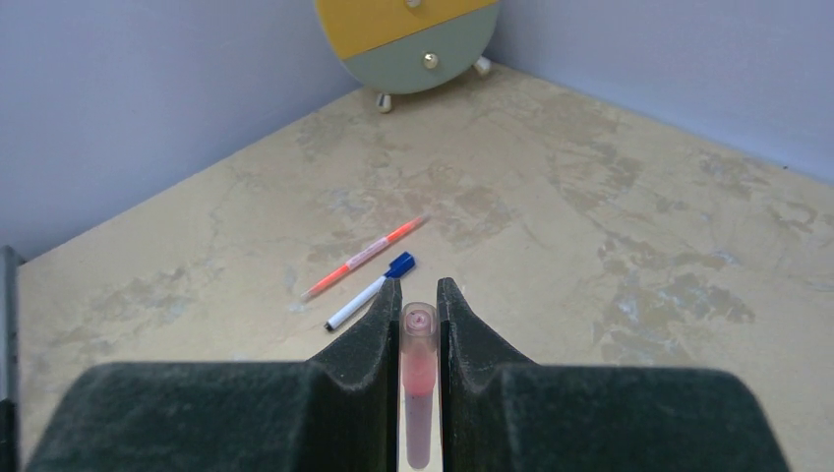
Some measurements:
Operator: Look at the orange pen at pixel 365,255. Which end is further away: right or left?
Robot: The right end.
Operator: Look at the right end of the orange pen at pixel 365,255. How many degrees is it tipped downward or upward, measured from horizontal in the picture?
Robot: Upward by 34 deg.
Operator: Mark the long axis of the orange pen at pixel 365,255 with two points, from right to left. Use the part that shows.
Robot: 427,214 and 301,298
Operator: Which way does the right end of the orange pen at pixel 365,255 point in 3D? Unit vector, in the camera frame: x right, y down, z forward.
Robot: [0.79, -0.54, 0.30]
